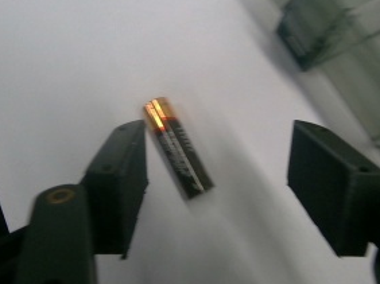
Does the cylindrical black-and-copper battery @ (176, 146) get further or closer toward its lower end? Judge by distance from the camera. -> Closer
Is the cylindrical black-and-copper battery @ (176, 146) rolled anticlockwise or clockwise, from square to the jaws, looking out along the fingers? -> Anticlockwise
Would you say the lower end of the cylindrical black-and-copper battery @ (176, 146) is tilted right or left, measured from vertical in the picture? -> Right
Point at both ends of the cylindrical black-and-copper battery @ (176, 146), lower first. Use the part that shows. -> (200, 193) and (152, 100)
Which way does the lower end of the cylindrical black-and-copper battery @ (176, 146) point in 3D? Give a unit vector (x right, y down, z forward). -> x=0.46, y=0.87, z=-0.19
